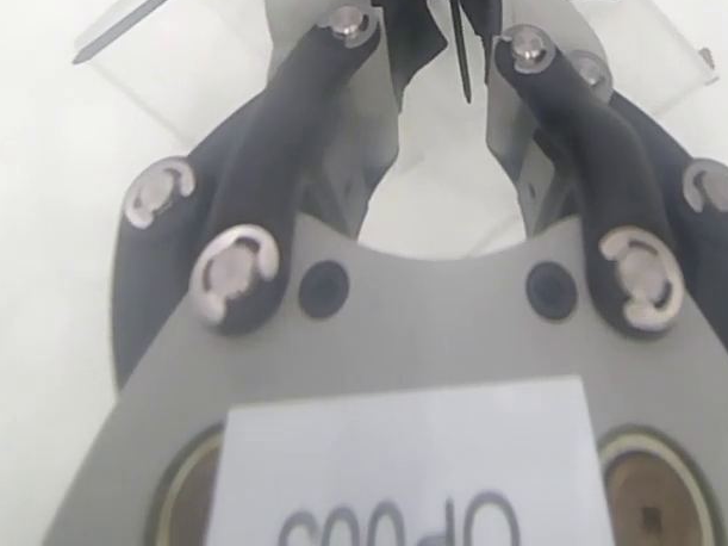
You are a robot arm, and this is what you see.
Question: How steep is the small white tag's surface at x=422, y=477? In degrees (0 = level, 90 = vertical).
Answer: 76 deg

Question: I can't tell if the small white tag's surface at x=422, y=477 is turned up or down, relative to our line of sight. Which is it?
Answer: up

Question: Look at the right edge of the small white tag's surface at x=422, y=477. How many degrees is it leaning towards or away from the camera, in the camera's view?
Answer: 2 deg towards

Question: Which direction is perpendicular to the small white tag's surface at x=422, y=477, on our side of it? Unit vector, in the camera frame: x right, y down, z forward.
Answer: [-0.11, -0.51, -0.85]

